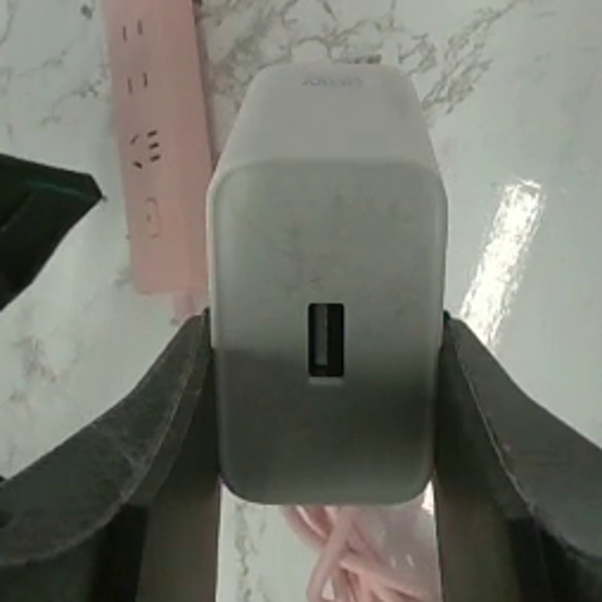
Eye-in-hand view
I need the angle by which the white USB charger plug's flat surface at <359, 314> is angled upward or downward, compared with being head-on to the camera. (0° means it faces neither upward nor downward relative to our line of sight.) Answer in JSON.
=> {"direction": "down", "degrees": 29}
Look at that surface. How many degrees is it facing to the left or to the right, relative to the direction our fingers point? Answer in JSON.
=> {"direction": "none", "degrees": 0}
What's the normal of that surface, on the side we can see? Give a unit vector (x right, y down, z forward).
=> (-0.03, 0.48, -0.88)
